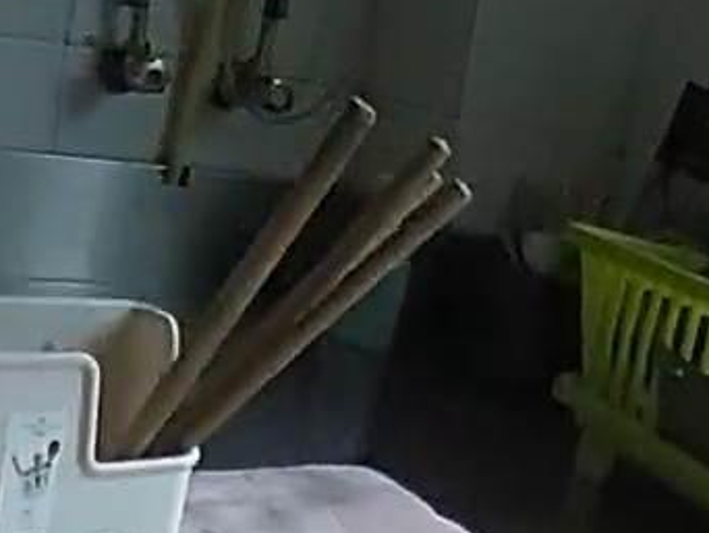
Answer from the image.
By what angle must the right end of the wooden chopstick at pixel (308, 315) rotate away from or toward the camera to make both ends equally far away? turn it 14° away from the camera
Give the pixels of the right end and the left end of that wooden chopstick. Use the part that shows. (459, 177) and (157, 456)
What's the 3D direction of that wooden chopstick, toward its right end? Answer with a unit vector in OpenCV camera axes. (0.72, -0.67, -0.19)
